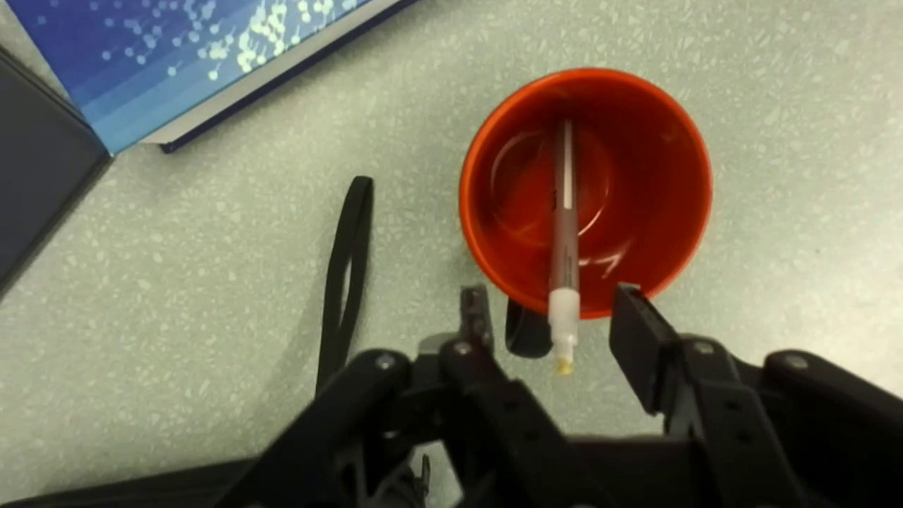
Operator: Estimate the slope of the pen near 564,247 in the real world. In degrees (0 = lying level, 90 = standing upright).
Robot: 46 degrees
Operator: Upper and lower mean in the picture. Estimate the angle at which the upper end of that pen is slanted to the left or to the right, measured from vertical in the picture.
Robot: 1 degree right
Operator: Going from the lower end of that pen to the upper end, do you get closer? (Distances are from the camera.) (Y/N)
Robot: N
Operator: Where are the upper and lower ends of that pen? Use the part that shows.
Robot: 566,120 and 563,373
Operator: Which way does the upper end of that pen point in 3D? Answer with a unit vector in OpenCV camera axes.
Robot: (0.13, -0.81, 0.57)
